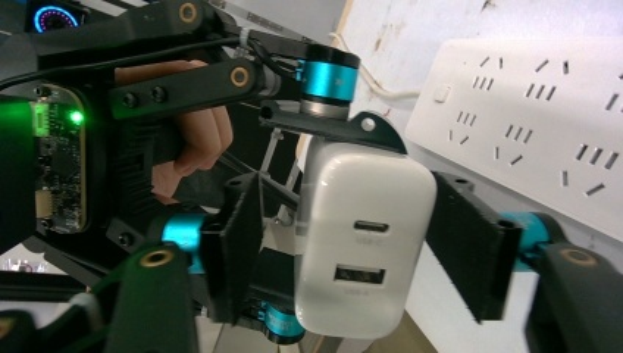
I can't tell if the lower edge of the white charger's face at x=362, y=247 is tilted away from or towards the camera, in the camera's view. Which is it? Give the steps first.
Normal (right, down, forward): (-0.01, 0.26, -0.97)
Result: away from the camera

